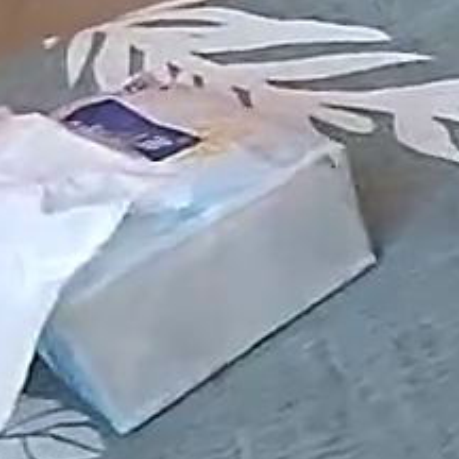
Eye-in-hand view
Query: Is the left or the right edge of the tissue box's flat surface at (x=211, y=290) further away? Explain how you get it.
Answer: Normal (right, down, forward): x=0.49, y=0.25, z=-0.84
Result: The right edge
